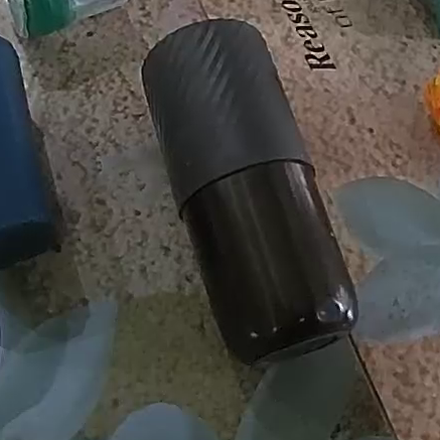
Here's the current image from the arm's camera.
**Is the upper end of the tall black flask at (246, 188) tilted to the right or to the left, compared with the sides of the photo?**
Left

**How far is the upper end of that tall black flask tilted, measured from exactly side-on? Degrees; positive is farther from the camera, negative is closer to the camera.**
21

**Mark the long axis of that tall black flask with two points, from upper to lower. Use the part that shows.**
(199, 20) and (296, 355)

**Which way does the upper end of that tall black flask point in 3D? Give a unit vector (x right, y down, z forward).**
x=-0.25, y=-0.92, z=0.29

